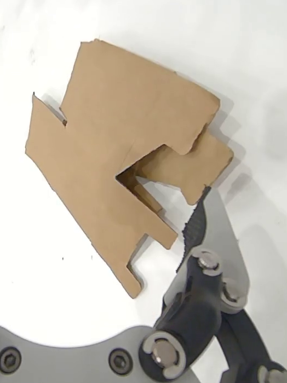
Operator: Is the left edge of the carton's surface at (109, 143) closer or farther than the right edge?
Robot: Farther
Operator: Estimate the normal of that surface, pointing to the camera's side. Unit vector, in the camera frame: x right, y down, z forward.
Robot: x=-0.64, y=0.08, z=-0.77
